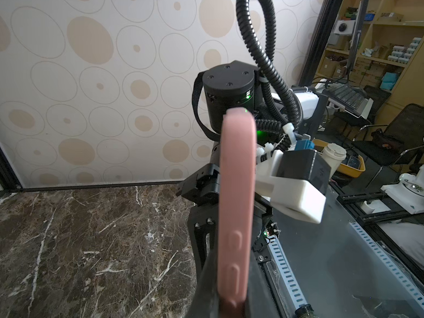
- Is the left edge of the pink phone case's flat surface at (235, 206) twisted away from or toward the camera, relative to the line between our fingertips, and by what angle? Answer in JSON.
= {"direction": "away", "degrees": 3}
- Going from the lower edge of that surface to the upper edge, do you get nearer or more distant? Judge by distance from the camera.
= Nearer.
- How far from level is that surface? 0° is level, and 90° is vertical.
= 69 deg.
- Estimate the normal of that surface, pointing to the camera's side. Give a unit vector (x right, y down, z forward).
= (-0.14, 0.22, -0.97)
